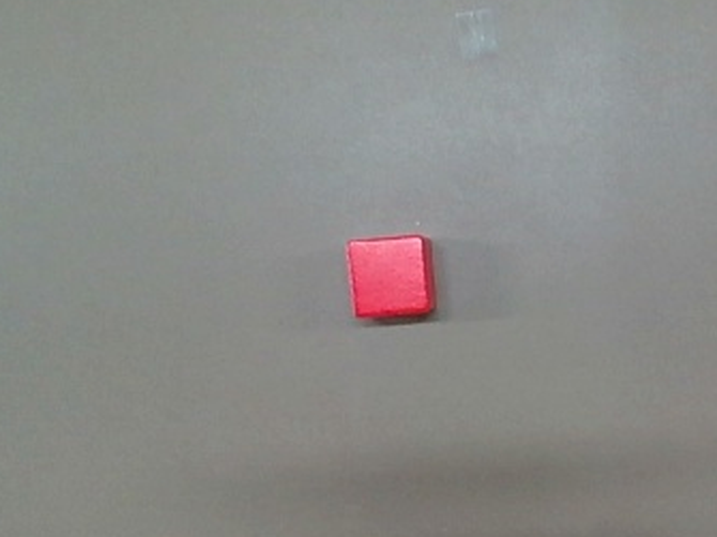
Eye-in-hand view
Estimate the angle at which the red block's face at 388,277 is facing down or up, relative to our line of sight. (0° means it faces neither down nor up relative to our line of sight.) 6° down
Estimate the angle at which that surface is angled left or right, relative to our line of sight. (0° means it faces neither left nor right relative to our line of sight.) 9° left
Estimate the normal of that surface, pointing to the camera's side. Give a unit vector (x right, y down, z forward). x=-0.19, y=0.09, z=-0.98
